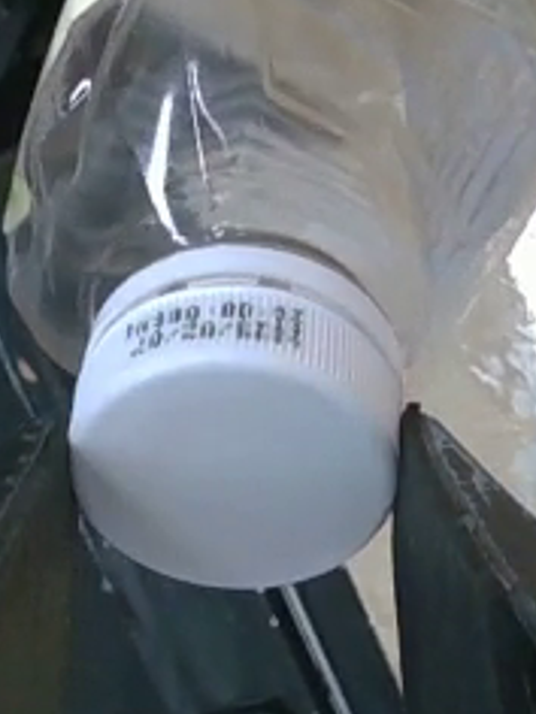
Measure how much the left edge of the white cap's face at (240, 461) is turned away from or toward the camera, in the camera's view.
Away by 3°.
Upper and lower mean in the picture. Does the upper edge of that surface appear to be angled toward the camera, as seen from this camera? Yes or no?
Yes.
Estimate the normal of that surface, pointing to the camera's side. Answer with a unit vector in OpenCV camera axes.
x=-0.02, y=0.54, z=-0.84
